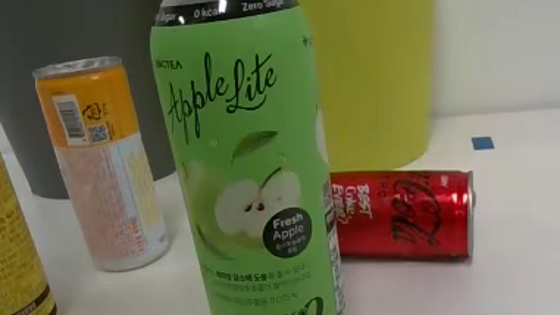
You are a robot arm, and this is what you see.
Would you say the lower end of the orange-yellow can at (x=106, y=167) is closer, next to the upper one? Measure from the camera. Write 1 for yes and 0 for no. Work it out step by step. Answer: Ends: lower (x=133, y=268); upper (x=78, y=60)
Axis, upper to lower (right, down, forward): [0.12, 0.94, 0.32]
Result: 0
